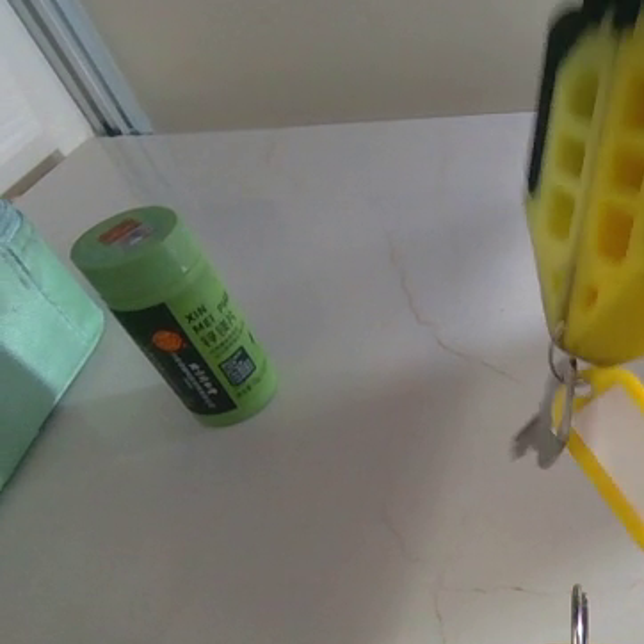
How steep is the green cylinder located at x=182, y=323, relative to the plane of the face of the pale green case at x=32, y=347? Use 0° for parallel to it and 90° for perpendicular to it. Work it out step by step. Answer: Ends: upper x=113, y=215; lower x=244, y=421
Axis, lower to upper (right, down, forward): x=-0.33, y=-0.78, z=-0.53
Other normal: x=0.92, y=-0.13, z=-0.38
Result: 0 degrees
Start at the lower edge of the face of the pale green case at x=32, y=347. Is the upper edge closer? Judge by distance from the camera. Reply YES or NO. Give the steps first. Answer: Normal (right, down, forward): x=0.92, y=-0.13, z=-0.38
Result: NO
